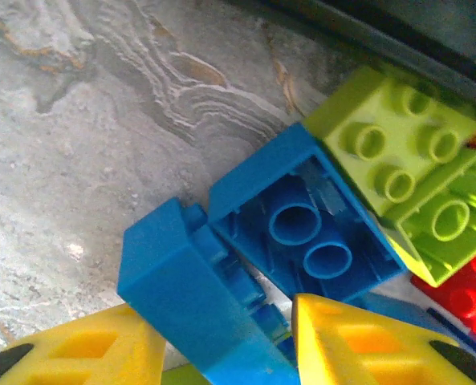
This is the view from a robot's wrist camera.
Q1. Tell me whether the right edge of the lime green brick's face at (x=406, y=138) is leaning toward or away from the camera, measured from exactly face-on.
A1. away from the camera

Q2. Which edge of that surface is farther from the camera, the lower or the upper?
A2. the lower edge

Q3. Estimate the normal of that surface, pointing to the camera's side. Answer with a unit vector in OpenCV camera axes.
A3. (0.21, 0.31, -0.93)

